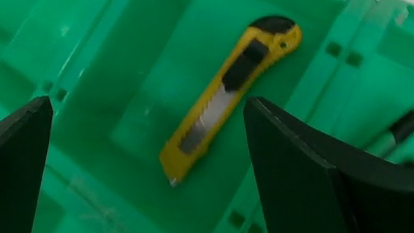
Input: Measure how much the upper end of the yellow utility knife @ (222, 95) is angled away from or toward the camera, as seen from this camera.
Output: Toward the camera by 1 degree.
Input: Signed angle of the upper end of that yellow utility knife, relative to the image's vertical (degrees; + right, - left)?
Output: 36
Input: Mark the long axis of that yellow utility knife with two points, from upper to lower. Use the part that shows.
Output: (282, 14) and (162, 177)
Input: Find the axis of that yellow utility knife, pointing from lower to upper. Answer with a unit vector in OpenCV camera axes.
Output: [0.60, -0.80, -0.07]
